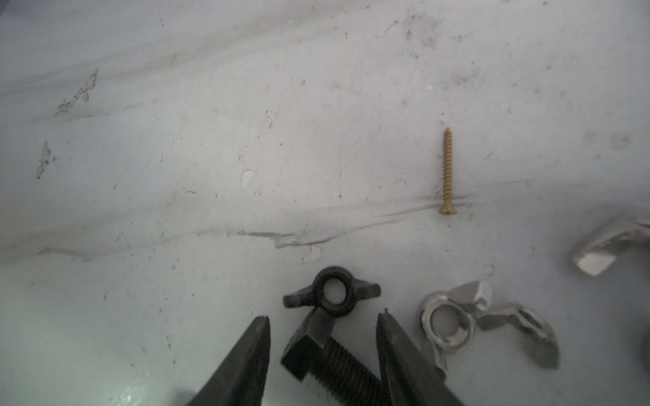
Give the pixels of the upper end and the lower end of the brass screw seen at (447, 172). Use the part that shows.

(447, 127) and (447, 215)

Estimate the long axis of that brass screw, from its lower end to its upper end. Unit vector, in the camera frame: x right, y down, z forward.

x=0.13, y=-0.97, z=0.21

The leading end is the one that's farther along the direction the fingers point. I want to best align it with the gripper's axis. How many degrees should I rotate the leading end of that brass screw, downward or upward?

turn it downward by 50°

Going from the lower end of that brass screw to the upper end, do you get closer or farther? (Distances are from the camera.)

farther

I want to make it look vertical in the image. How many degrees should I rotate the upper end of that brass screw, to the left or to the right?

0°

